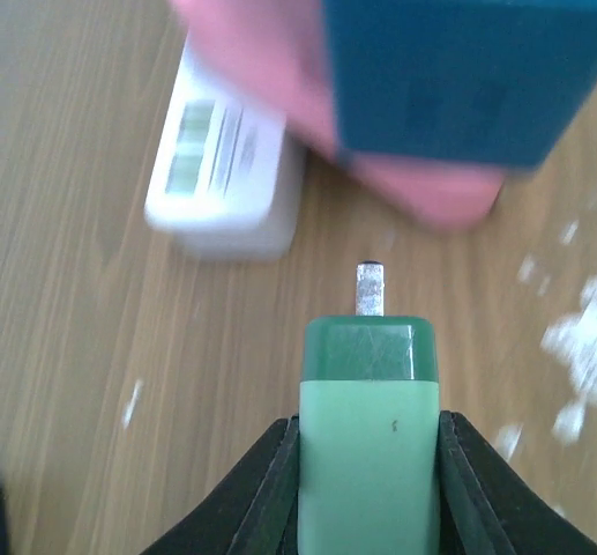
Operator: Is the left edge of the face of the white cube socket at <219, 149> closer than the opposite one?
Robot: No.
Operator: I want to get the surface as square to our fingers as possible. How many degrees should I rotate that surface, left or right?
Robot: Turn it 9° right.
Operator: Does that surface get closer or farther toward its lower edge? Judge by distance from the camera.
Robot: Closer.
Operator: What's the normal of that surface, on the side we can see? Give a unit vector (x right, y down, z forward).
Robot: (-0.27, -0.28, -0.92)
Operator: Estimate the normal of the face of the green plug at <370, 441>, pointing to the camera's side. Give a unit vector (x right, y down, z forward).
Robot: (-0.17, -0.31, -0.94)
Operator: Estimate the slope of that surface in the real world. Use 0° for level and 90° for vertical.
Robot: 22°.
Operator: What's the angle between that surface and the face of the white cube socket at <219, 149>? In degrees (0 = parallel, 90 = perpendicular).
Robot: 6°.
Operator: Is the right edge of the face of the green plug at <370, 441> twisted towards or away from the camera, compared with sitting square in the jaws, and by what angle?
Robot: 1° towards.
